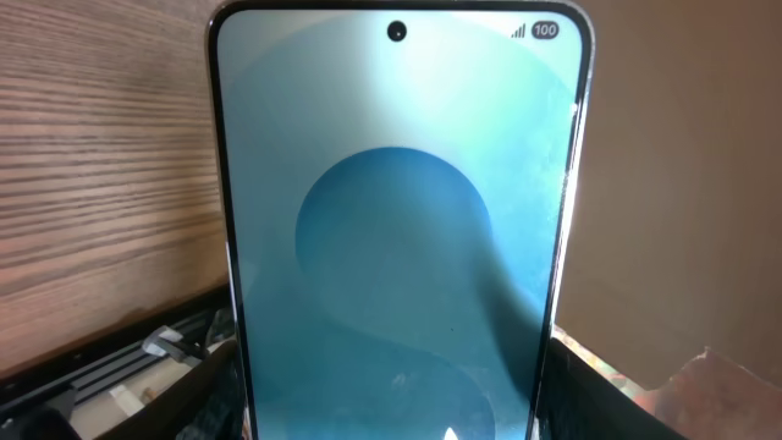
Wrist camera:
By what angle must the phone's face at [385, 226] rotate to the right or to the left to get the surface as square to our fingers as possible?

0°

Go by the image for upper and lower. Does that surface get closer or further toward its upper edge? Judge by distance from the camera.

closer

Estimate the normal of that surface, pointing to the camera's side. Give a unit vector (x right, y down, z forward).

[0.00, 0.26, -0.97]

